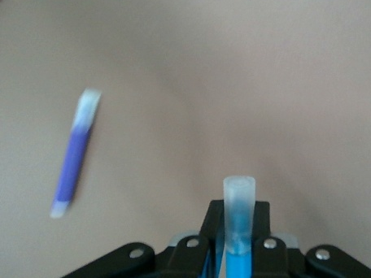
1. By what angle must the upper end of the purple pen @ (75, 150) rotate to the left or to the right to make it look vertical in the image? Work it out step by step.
Ends: upper (91, 88); lower (57, 217)
Result: turn it 15 degrees left
